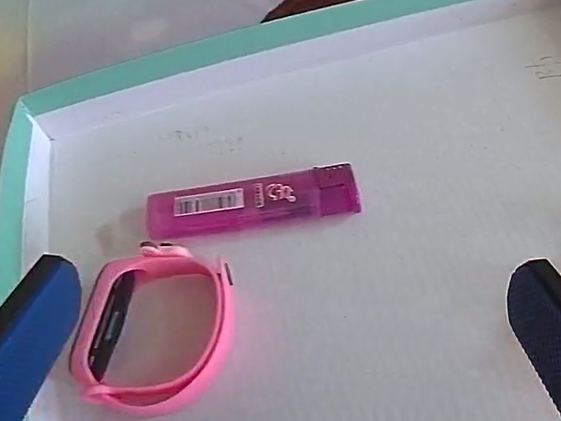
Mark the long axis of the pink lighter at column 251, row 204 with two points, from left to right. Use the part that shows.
column 145, row 220 and column 357, row 185
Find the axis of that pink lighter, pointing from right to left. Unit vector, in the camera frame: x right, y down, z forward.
[-0.98, 0.17, 0.06]
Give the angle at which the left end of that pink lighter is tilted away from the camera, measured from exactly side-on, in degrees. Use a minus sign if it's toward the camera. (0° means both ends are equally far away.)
7
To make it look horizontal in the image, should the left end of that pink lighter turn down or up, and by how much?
turn it up by 9 degrees
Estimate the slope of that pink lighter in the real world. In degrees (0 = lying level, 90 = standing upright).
0 degrees
